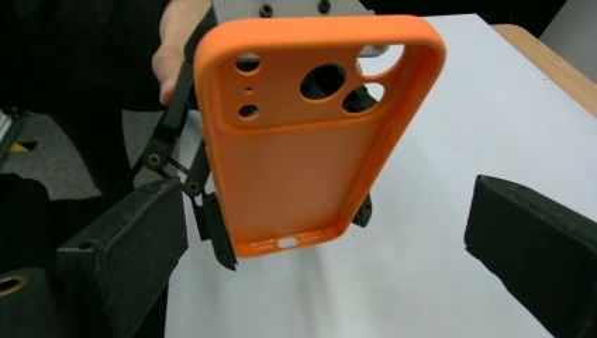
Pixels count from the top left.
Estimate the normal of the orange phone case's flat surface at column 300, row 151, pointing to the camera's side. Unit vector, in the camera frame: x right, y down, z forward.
x=0.23, y=0.81, z=-0.54
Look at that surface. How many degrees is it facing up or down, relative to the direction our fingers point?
Down by 38 degrees
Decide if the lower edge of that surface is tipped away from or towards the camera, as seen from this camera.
Away from the camera
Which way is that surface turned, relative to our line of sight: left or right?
Right
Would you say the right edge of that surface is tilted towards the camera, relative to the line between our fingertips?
No
